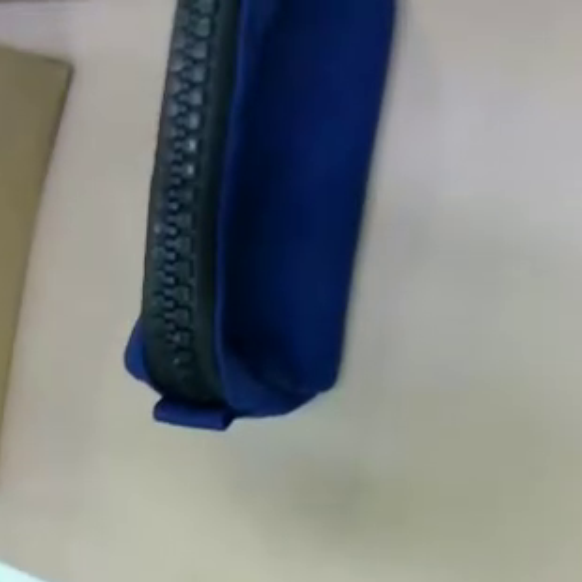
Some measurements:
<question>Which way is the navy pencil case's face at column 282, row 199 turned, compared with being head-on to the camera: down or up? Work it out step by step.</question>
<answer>Normal (right, down, forward): [0.71, 0.25, -0.66]
Result: down</answer>
